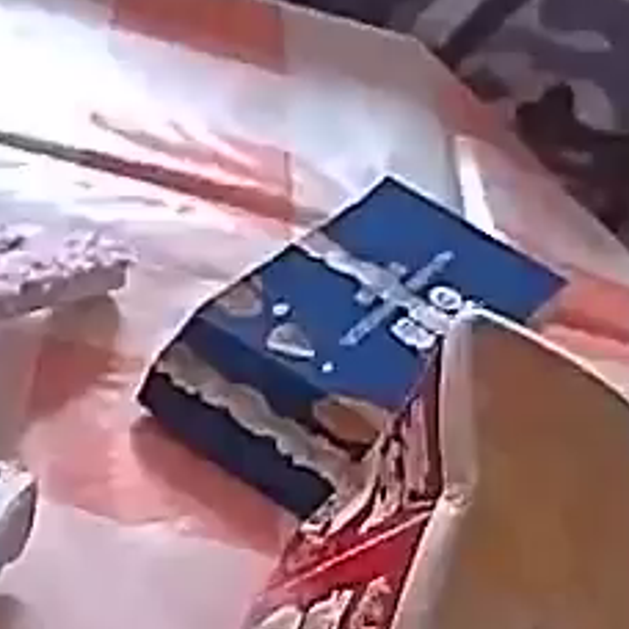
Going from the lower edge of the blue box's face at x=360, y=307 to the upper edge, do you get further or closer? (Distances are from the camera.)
Further
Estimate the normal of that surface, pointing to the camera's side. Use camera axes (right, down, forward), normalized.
x=0.25, y=-0.78, z=-0.57
